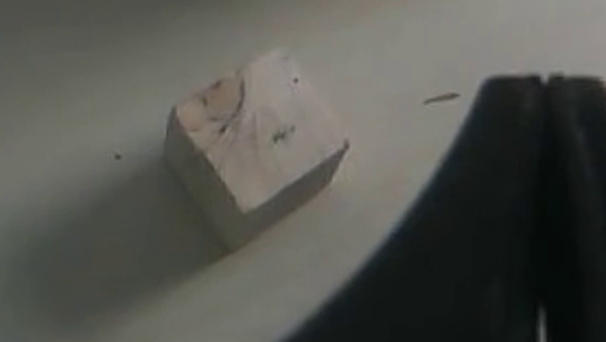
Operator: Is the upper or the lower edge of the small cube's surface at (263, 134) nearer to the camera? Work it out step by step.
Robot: Normal (right, down, forward): x=0.15, y=-0.34, z=-0.93
Result: The lower edge.
